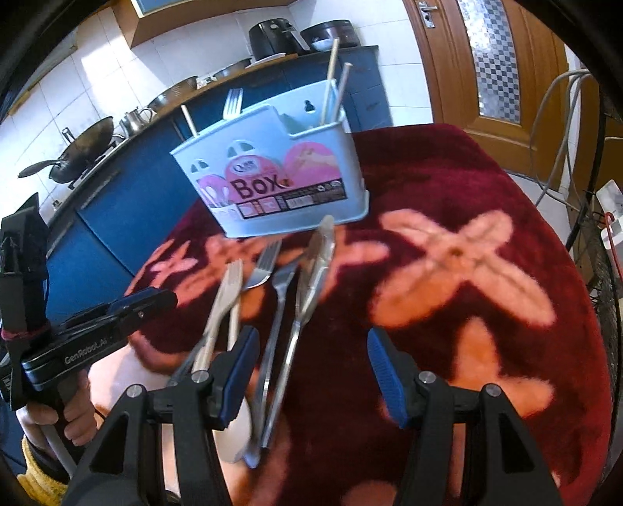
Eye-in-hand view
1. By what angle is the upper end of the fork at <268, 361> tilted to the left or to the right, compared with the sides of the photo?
to the right by 10 degrees
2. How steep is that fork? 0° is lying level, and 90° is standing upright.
4 degrees
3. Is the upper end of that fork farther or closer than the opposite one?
farther
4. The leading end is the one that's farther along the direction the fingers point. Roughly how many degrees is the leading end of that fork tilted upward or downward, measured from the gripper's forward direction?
upward by 37 degrees
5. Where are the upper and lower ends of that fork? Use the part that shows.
<290, 252> and <250, 468>
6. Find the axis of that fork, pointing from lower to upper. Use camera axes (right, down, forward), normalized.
[0.11, -0.74, 0.67]
